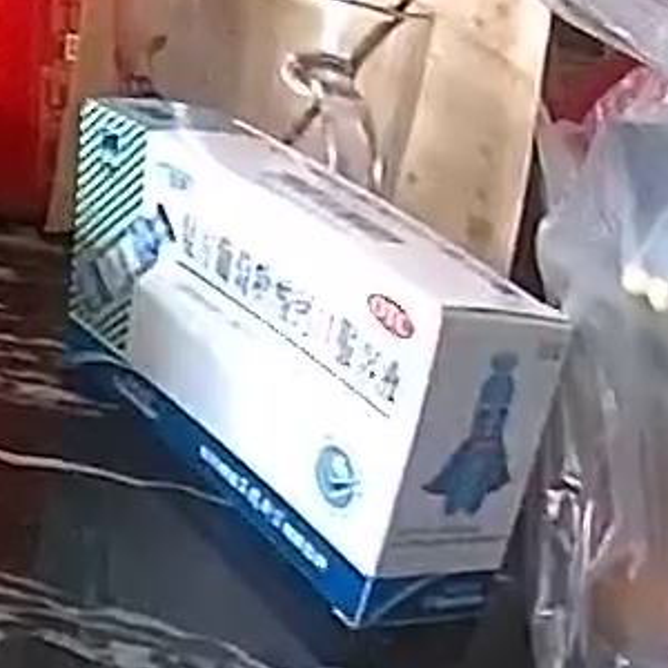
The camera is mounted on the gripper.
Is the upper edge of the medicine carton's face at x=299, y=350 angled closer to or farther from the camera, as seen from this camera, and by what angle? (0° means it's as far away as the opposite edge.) 2° closer to the camera
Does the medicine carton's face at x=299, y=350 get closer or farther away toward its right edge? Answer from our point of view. Closer
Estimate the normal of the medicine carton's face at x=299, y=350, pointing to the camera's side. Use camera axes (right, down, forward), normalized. [-0.74, 0.01, -0.68]
